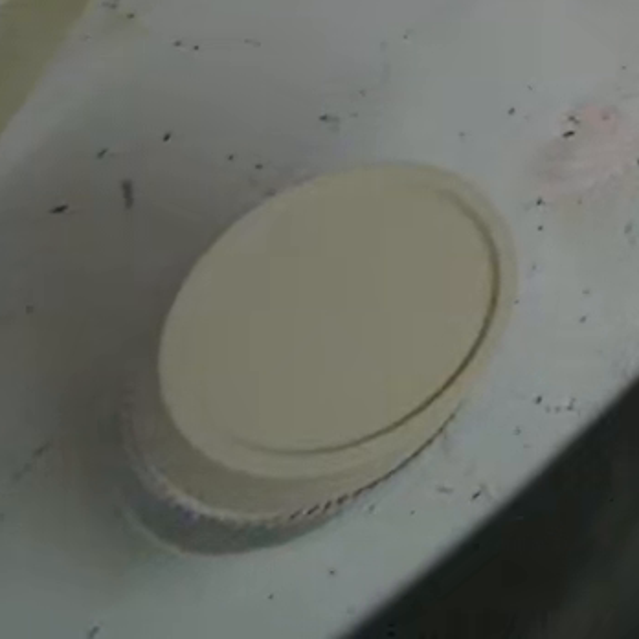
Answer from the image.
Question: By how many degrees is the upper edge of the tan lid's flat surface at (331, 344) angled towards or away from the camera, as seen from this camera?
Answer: 18° away

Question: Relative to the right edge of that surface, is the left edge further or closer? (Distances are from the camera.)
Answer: Closer

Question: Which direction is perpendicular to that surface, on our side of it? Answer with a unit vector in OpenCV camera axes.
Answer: x=0.23, y=-0.31, z=-0.92

